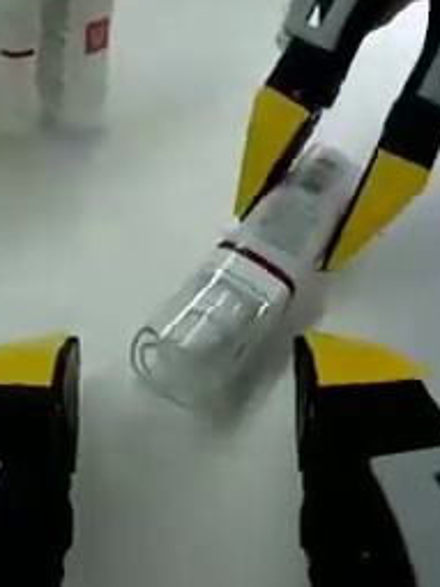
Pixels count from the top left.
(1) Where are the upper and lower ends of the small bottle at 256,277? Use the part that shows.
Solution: 343,154 and 161,393
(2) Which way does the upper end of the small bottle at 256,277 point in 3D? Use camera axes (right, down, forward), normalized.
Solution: x=0.53, y=-0.65, z=0.54
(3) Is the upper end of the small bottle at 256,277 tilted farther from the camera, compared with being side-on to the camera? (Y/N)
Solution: Y
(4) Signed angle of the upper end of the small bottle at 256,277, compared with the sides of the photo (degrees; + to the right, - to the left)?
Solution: 37
